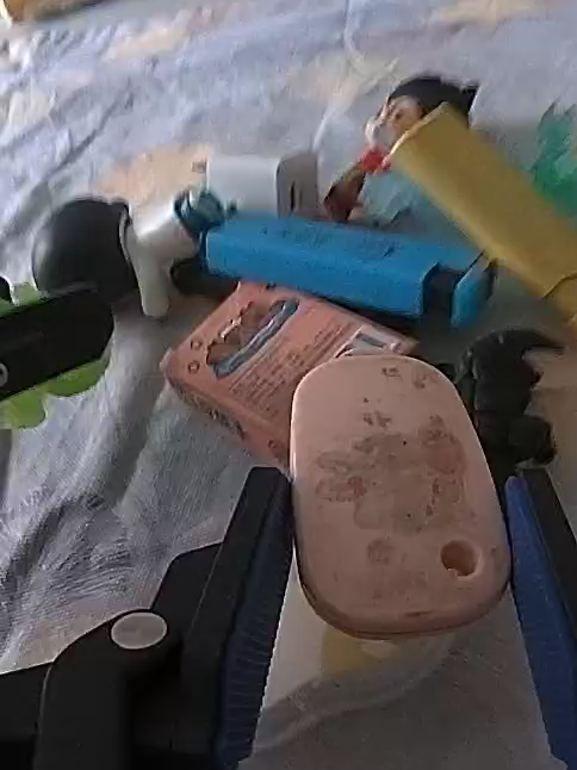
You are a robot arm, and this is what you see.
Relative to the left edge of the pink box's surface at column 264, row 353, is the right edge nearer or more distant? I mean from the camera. Nearer
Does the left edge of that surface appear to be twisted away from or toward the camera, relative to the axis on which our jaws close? Away from the camera
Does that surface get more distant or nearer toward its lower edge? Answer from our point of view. Nearer
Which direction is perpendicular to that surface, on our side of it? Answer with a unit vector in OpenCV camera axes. (-0.27, -0.61, -0.74)
